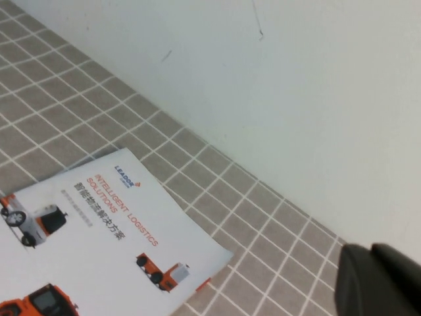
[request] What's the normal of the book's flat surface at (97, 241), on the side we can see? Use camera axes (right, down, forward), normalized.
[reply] [0.38, -0.66, -0.65]
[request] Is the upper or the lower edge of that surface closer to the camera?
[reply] Lower.
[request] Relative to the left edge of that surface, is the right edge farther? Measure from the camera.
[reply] Yep.
